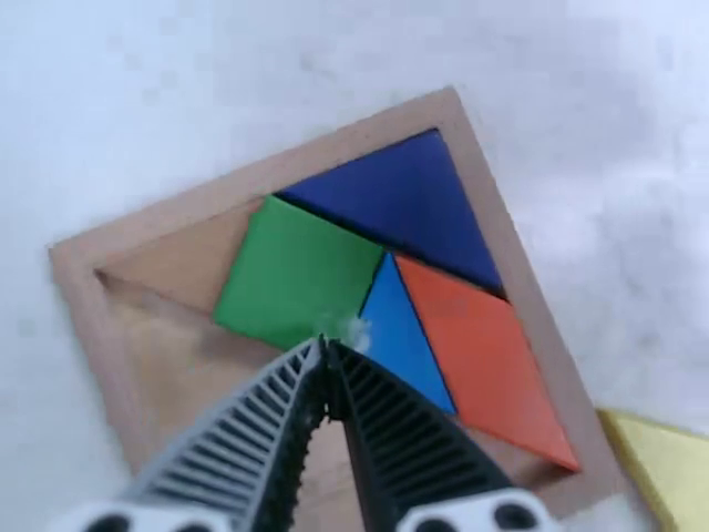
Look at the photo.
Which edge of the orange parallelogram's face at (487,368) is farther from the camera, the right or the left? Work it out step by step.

Normal (right, down, forward): (0.08, -0.08, -0.99)
Result: Right

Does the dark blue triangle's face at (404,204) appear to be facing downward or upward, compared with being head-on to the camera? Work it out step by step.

Normal (right, down, forward): (0.06, -0.09, -0.99)
Result: Up

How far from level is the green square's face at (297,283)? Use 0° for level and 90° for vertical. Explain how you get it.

Normal (right, down, forward): (0.02, -0.06, -1.00)
Up: (0.06, -0.10, -0.99)
Result: 3°

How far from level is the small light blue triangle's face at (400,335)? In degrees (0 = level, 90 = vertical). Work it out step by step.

Normal (right, down, forward): (0.07, -0.08, -0.99)
Up: (0.06, -0.10, -0.99)
Result: 1°

